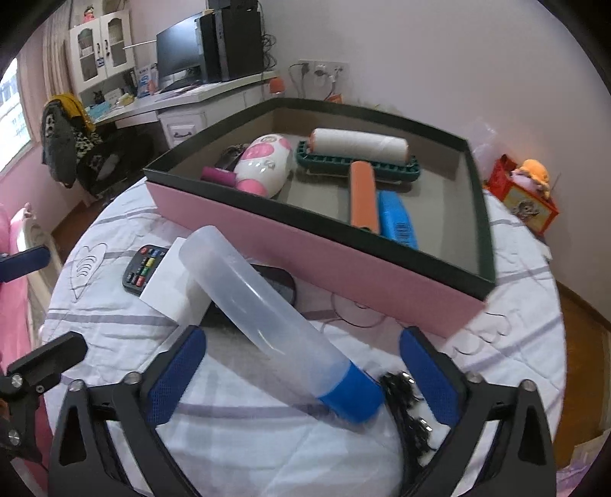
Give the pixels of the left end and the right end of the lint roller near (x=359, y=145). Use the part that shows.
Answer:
(x=309, y=140) and (x=409, y=155)
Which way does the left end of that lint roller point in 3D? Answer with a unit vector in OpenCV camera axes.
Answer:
x=-0.99, y=-0.13, z=0.10
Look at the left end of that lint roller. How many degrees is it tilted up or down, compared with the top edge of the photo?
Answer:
8 degrees up
